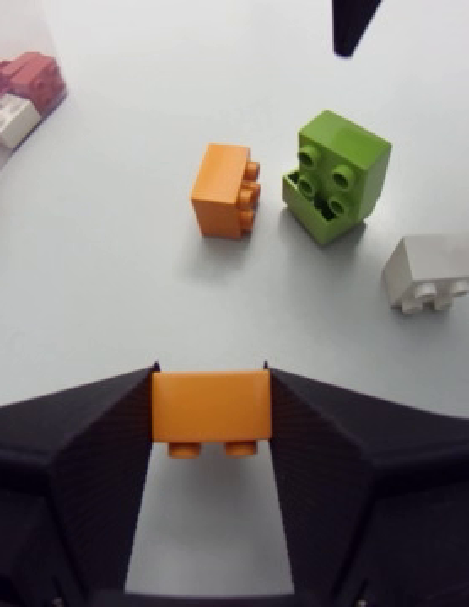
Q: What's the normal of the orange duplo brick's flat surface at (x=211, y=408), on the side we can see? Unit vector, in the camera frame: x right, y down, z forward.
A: x=0.05, y=-0.19, z=-0.98
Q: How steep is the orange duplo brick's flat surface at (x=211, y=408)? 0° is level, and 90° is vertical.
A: 11 deg
